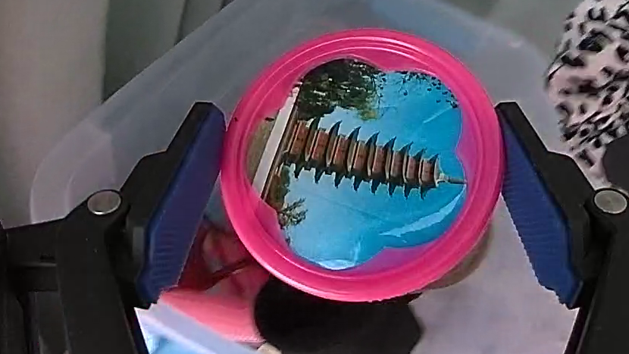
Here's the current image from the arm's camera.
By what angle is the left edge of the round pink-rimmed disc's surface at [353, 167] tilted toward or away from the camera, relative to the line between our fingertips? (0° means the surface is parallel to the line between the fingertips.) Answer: Away by 5 deg.
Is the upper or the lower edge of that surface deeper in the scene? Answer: Upper.
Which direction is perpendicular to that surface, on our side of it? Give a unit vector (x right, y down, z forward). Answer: (-0.14, -0.23, -0.96)
